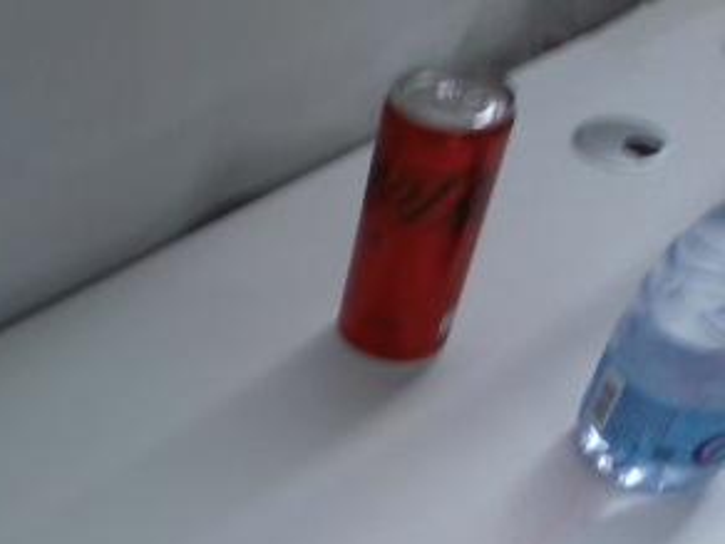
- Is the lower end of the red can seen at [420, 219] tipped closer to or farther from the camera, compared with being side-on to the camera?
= farther from the camera
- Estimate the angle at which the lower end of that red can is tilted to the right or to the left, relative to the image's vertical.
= to the left by 15°
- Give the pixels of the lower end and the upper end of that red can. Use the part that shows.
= [383, 357] and [459, 72]
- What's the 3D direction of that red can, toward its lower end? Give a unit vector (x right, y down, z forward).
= (-0.15, 0.79, 0.60)
